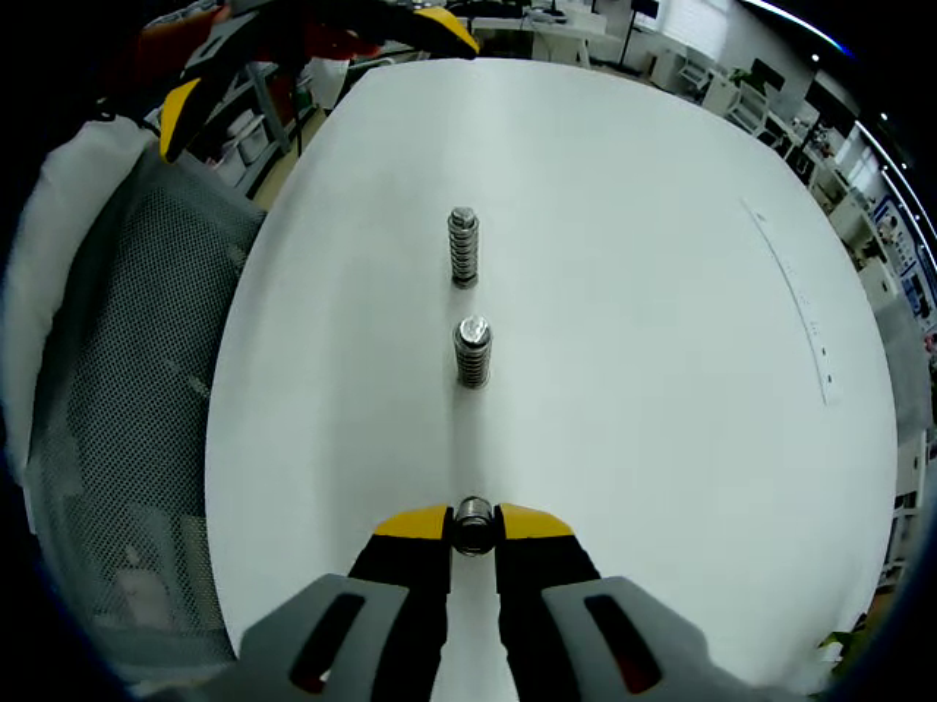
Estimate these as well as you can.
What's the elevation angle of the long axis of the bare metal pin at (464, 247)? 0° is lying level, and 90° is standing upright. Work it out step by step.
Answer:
Ends: upper (463, 206); lower (465, 287)
Axis, lower to upper (right, down, forward): [-0.01, -0.38, -0.93]
Up: [-0.02, -0.38, -0.93]
Result: 89°
